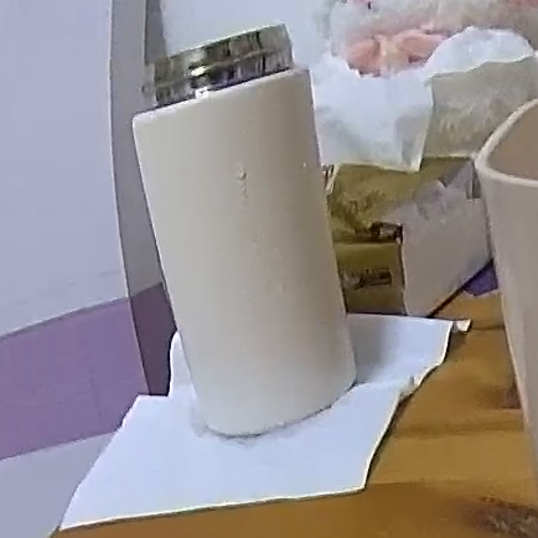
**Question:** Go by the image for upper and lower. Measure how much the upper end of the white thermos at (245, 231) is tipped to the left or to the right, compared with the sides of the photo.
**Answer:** Left by 9°.

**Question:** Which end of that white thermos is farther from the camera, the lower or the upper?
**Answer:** Lower.

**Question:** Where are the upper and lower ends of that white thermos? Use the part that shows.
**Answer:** (223, 36) and (283, 427)

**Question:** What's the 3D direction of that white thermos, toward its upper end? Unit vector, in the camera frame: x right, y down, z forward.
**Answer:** x=-0.21, y=-0.94, z=-0.26

